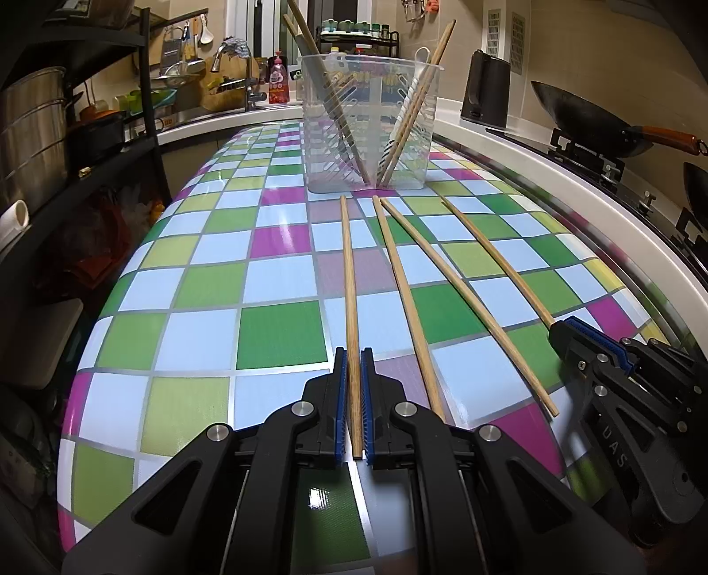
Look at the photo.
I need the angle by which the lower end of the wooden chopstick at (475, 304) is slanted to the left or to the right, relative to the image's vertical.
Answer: right by 39 degrees
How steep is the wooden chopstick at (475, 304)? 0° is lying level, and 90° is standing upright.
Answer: 0 degrees
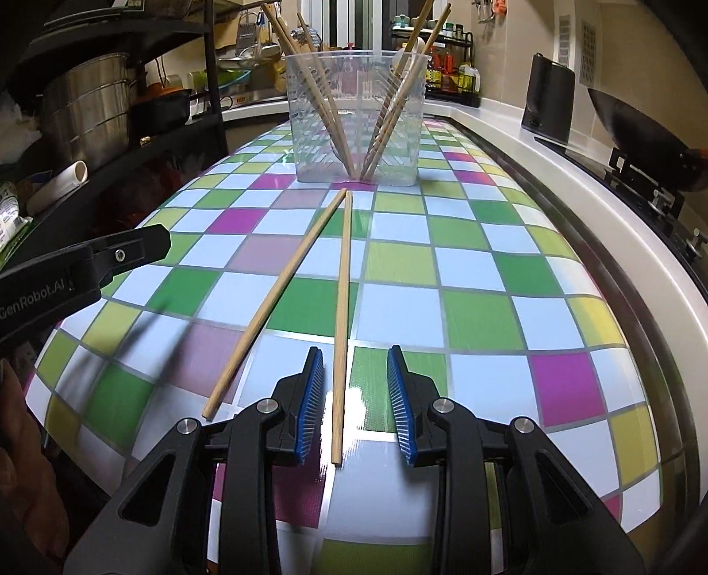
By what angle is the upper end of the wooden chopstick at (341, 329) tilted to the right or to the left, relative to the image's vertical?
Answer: right by 3 degrees
